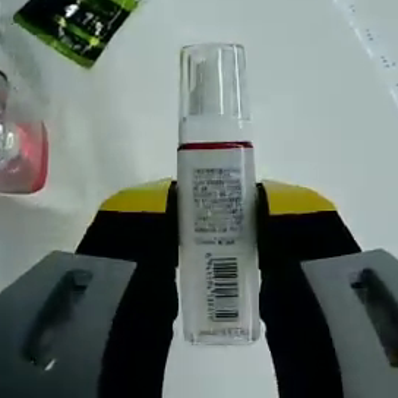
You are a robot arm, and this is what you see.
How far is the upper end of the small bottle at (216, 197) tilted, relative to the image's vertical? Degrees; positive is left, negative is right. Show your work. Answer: Ends: upper (211, 45); lower (222, 344)
Result: 2
